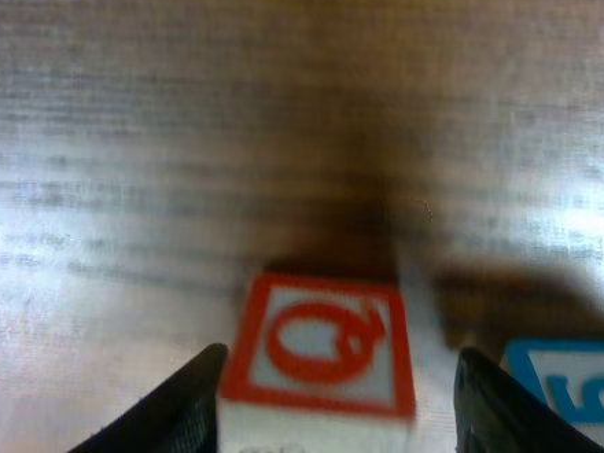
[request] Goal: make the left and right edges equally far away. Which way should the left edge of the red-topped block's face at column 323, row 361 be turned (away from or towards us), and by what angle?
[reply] Turn it 4 deg away from us
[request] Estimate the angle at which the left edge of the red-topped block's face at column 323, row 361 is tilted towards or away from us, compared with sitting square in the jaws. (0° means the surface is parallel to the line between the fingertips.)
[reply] 5 deg towards us
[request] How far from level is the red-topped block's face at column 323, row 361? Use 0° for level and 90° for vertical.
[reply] 84 deg
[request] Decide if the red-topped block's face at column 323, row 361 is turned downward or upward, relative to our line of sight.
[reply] Upward
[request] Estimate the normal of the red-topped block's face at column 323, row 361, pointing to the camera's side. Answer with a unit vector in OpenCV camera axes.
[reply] x=0.03, y=-0.77, z=-0.64
